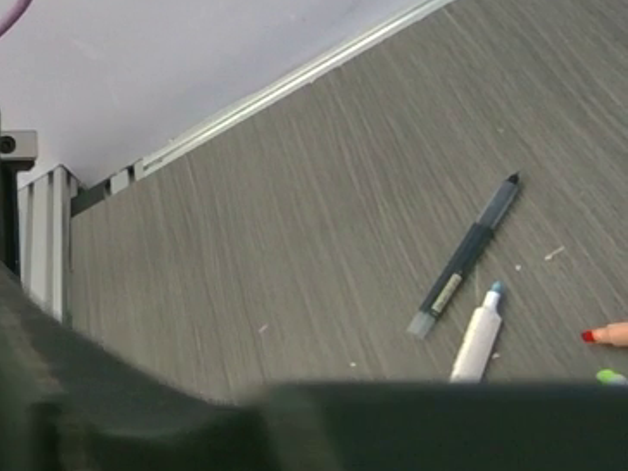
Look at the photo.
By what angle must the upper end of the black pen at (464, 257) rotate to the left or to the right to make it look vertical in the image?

Turn it left by 33°.

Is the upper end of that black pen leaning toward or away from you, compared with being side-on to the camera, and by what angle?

Away by 23°.

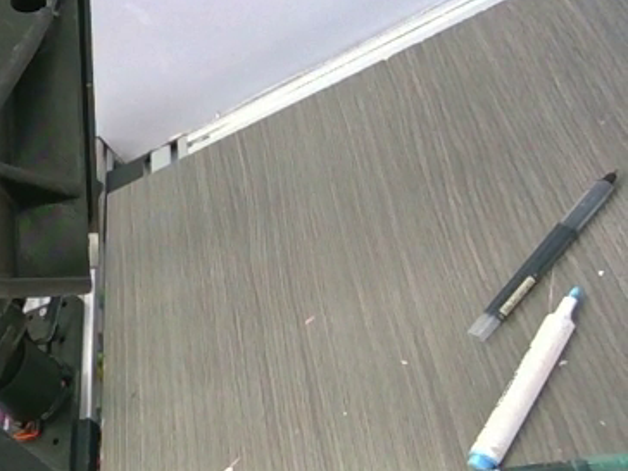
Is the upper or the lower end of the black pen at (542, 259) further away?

Upper.

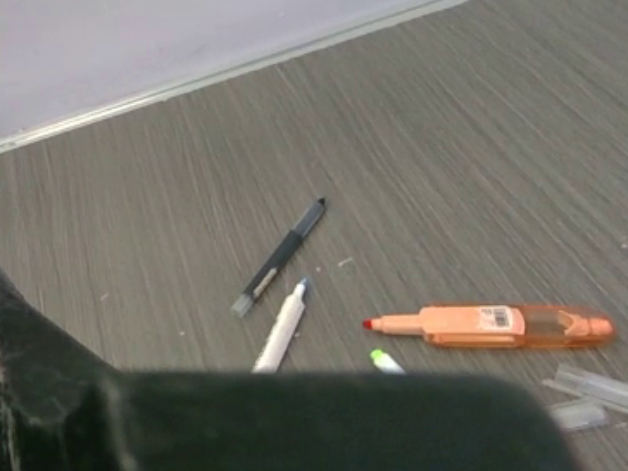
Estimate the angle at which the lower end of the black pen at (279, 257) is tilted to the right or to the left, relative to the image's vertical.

Left by 38°.

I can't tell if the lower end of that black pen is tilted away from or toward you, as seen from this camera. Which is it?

Toward.

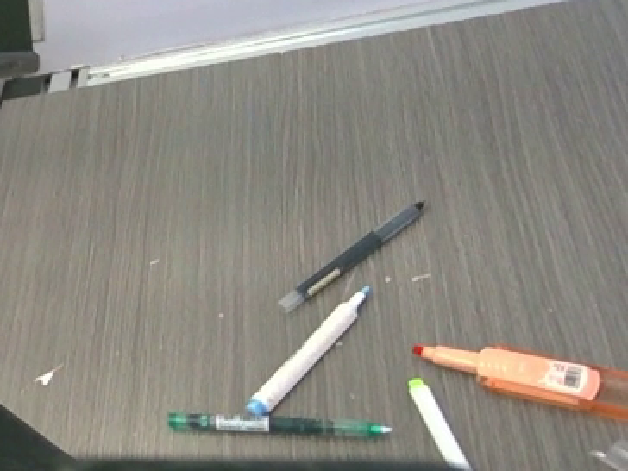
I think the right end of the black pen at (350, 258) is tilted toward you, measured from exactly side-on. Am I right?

No.

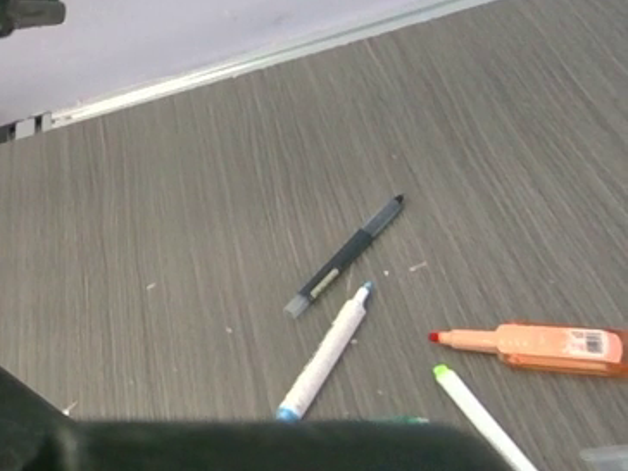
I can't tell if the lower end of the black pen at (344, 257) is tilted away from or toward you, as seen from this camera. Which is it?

Toward.

